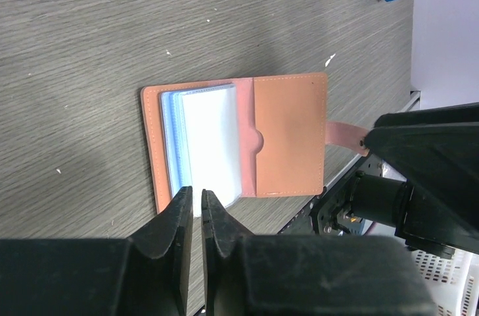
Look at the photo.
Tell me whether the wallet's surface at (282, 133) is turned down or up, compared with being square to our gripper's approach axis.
Up
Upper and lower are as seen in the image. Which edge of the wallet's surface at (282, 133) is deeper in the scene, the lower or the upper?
Lower
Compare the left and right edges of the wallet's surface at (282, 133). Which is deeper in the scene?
Right
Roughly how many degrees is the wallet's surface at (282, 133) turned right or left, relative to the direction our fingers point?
Left by 4 degrees
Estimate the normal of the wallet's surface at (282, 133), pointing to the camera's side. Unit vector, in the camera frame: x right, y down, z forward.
[0.07, 0.28, -0.96]
